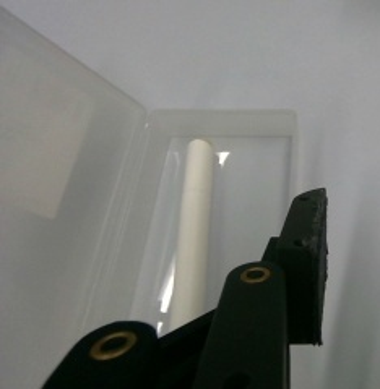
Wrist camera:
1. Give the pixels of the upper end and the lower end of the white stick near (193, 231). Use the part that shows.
(201, 140) and (186, 329)
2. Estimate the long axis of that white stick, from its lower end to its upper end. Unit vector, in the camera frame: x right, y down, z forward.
(0.08, -0.92, 0.39)
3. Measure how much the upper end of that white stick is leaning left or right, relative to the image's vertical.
5° right
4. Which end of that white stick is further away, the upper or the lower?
upper
